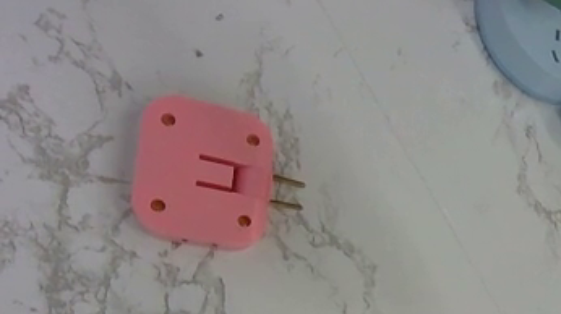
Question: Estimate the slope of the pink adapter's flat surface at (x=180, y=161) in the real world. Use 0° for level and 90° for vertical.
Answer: 1 degree

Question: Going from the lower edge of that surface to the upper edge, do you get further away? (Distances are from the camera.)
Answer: yes

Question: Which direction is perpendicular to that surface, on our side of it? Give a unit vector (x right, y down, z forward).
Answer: x=0.21, y=-0.29, z=-0.93

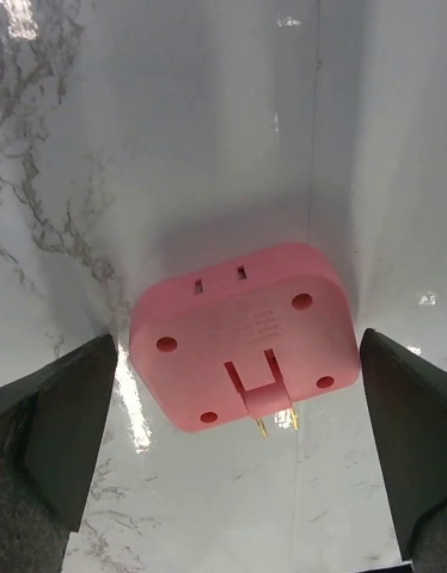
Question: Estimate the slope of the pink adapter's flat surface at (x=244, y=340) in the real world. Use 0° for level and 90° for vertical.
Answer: 2 degrees

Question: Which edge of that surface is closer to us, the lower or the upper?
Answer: upper

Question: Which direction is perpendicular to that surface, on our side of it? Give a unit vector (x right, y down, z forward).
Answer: x=0.08, y=0.57, z=-0.82

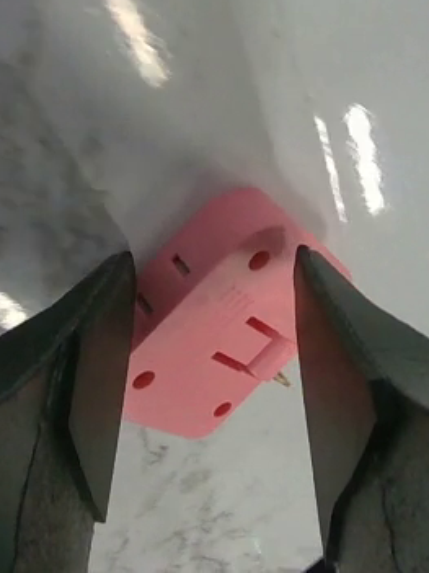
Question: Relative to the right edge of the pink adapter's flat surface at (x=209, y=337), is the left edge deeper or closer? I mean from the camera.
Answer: closer

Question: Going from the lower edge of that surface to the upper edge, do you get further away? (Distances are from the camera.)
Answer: no

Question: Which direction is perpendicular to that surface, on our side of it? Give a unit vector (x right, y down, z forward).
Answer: x=0.49, y=0.62, z=-0.61

